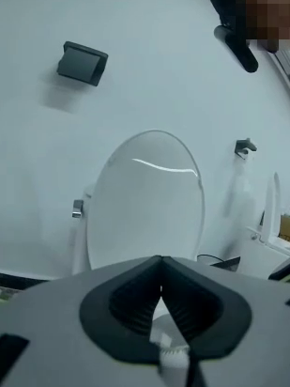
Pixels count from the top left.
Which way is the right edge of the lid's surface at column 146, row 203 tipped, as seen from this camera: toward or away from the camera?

Away from the camera

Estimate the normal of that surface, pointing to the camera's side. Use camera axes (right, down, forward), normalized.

x=0.42, y=0.02, z=-0.91

